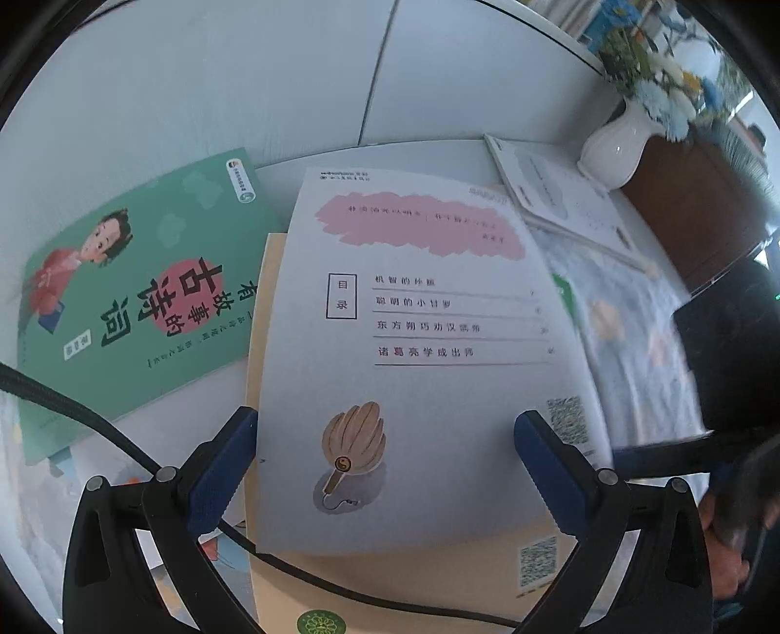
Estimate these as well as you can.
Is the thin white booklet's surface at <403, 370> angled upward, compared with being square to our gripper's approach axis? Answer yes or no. yes
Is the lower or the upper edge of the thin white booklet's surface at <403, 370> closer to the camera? the lower edge
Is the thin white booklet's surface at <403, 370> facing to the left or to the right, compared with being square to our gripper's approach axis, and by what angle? to the right by 11°
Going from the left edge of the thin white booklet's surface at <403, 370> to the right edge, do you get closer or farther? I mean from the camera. farther
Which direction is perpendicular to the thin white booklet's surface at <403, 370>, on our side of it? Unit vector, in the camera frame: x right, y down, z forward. (0.17, -0.48, -0.86)
